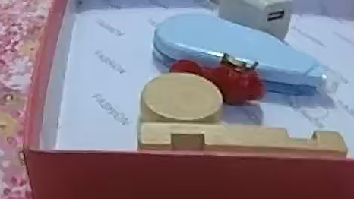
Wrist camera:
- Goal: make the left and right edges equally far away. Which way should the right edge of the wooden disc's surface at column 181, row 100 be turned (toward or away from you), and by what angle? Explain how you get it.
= Normal (right, down, forward): x=0.07, y=-0.78, z=-0.62
Result: turn it 7 degrees toward me
